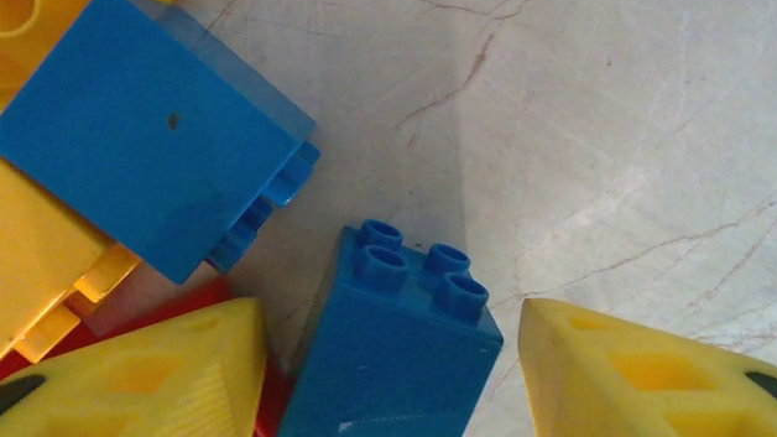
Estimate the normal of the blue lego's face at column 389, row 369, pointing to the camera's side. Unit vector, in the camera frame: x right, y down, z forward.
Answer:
x=0.09, y=0.29, z=-0.95
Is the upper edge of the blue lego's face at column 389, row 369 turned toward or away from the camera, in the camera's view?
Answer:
toward the camera
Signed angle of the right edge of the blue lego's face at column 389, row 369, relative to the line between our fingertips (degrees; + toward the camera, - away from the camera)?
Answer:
-5
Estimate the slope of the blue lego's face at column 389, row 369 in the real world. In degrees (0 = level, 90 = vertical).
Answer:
3°
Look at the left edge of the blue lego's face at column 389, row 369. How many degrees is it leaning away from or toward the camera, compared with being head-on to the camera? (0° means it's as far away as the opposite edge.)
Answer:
6° toward the camera
